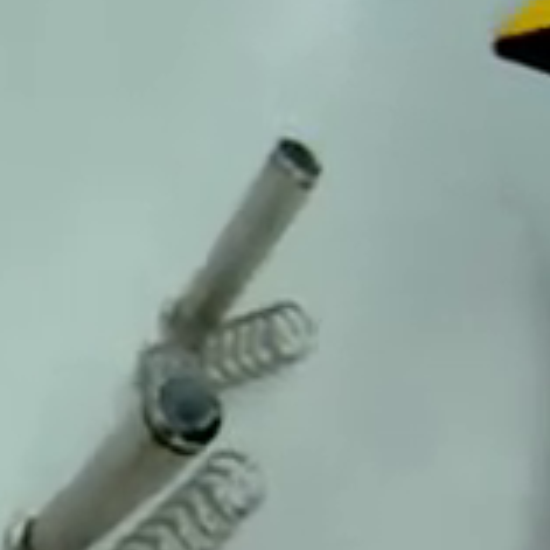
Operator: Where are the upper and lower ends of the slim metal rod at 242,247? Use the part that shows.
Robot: 305,147 and 173,344
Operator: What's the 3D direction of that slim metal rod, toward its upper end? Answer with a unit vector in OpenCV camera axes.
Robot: (0.52, -0.62, -0.58)
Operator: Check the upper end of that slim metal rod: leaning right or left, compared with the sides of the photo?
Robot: Right.
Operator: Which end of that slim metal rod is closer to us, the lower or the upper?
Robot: Upper.
